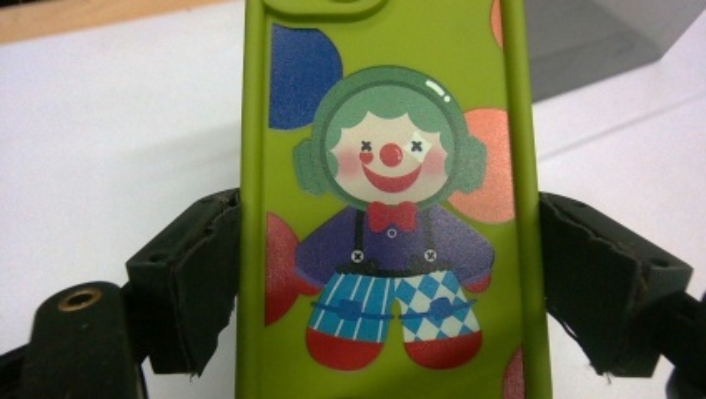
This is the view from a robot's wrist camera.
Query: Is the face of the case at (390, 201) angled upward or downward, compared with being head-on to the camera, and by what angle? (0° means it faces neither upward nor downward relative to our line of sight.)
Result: Upward by 7 degrees.
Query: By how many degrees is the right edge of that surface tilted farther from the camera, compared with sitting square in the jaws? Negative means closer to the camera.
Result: 0
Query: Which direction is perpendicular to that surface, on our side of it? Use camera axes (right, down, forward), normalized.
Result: [0.00, -0.12, -0.99]
